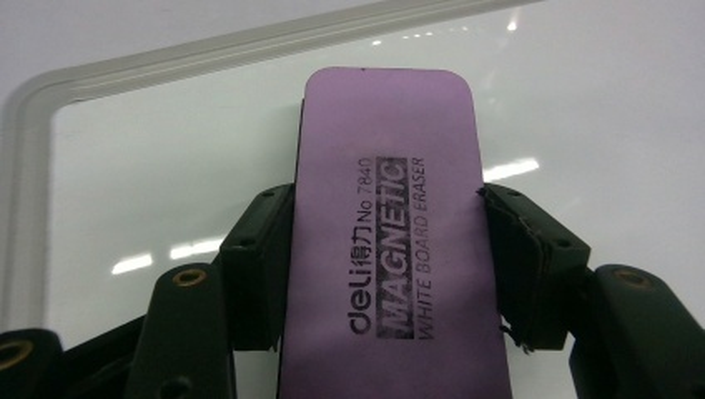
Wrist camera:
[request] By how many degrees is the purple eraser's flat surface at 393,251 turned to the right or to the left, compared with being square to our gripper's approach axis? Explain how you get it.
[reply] Normal (right, down, forward): x=0.02, y=-0.40, z=-0.92
Fingers: x=0.00, y=-0.30, z=0.95
Result: 2 deg to the right
